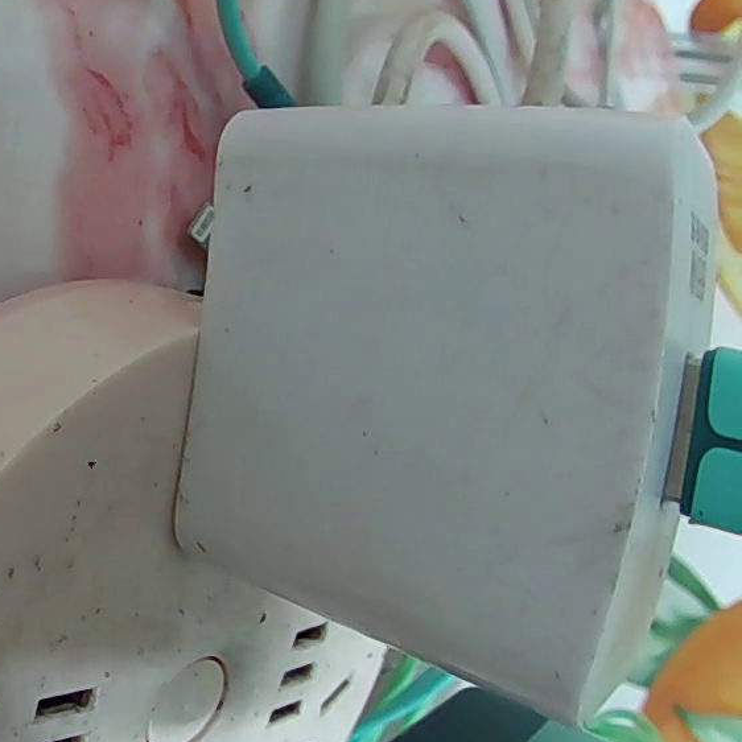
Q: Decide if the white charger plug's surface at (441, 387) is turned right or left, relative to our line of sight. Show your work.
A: Normal (right, down, forward): (-0.49, 0.05, -0.87)
Result: Left.
